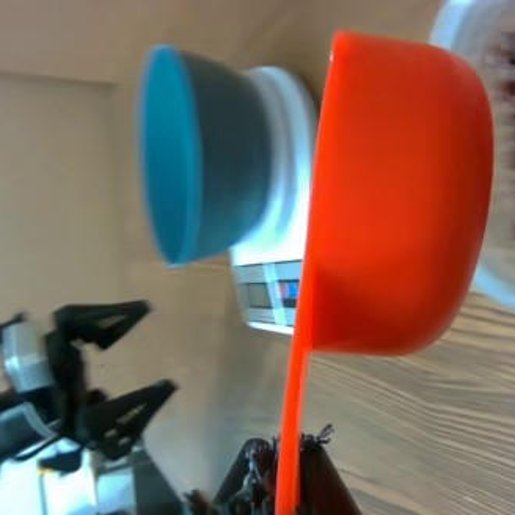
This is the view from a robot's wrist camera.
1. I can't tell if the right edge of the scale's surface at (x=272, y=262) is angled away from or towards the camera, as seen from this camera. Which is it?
towards
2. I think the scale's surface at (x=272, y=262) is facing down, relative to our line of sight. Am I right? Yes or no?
yes
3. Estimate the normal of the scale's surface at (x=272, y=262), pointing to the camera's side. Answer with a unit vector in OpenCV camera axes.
x=-0.89, y=0.21, z=-0.41
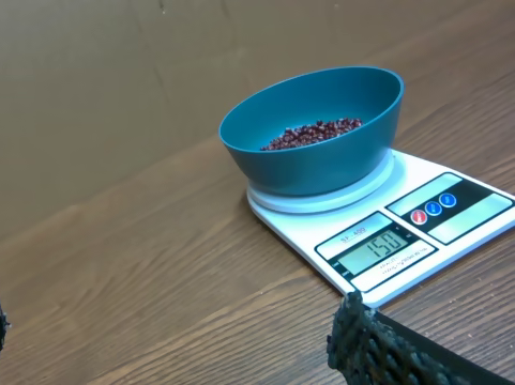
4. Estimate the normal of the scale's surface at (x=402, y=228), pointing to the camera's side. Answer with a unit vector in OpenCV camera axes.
x=-0.19, y=-0.75, z=-0.64
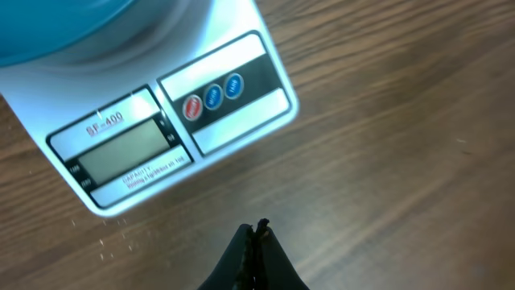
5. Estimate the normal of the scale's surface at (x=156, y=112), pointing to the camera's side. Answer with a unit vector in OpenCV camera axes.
x=0.18, y=0.23, z=-0.96
